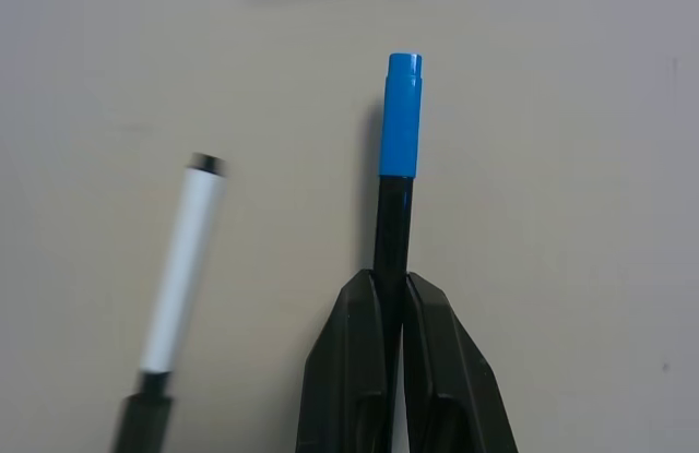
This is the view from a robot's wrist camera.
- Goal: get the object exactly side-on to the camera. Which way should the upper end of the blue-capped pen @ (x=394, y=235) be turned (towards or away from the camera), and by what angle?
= Turn it towards the camera by 3°.
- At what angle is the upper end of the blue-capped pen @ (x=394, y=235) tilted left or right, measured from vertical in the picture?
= Right by 2°.
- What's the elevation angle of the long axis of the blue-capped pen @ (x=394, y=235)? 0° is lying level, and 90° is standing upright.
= 1°.
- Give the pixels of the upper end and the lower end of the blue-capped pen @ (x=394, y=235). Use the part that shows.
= (x=400, y=53) and (x=387, y=408)
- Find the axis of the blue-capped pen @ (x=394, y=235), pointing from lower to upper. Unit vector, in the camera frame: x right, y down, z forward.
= x=0.03, y=-1.00, z=0.06
